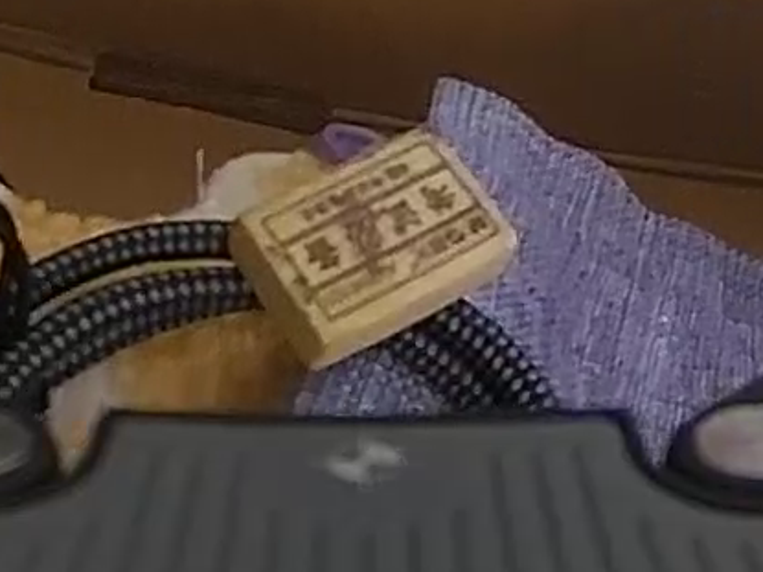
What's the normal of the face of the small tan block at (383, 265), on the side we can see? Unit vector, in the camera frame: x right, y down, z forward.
(0.16, -0.43, -0.89)
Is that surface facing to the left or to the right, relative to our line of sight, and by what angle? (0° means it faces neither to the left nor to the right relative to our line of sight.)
To the right by 10 degrees.
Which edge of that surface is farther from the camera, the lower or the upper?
The upper edge.
